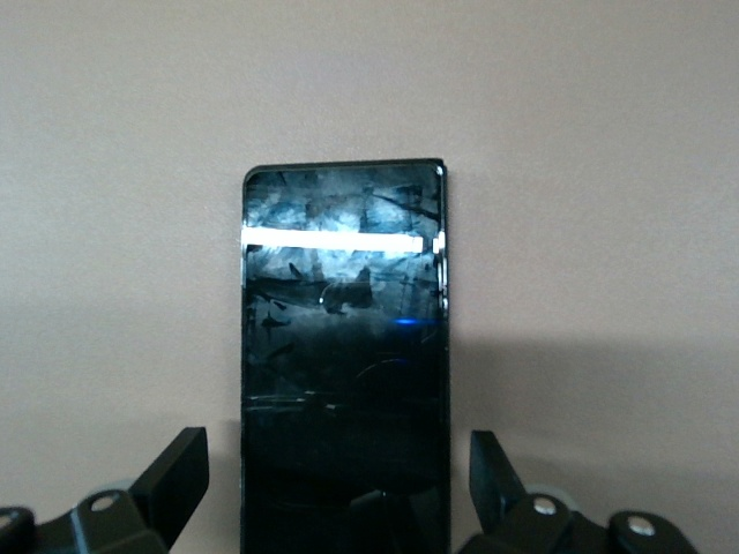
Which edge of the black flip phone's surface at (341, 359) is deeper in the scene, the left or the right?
left
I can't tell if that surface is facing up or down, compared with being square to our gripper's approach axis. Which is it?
up
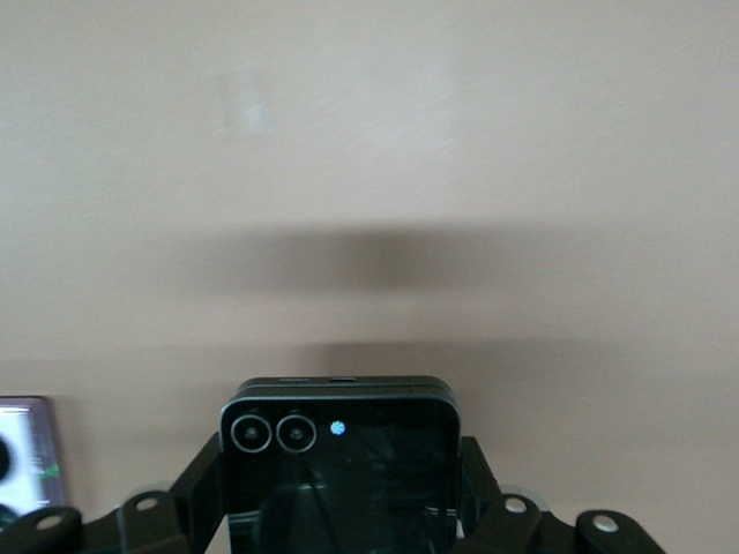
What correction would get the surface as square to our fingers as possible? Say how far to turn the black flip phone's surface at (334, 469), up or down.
turn it 2 degrees up
